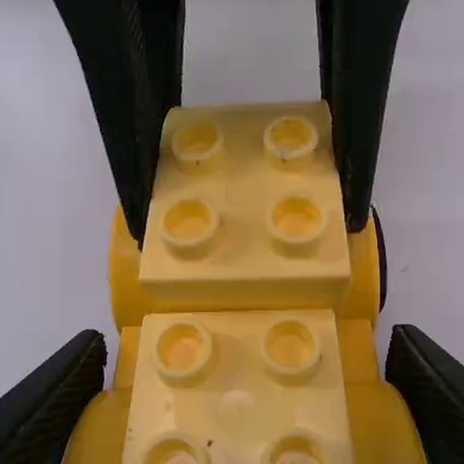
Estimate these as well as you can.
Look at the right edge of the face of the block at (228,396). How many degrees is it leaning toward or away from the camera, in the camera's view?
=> 7° toward
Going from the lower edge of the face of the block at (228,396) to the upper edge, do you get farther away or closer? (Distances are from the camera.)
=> farther away
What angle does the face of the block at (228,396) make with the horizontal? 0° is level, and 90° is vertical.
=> 1°
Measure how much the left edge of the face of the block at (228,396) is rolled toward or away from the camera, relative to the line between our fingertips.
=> 3° away
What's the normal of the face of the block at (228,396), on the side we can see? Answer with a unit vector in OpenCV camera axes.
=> [-0.10, -0.55, -0.83]
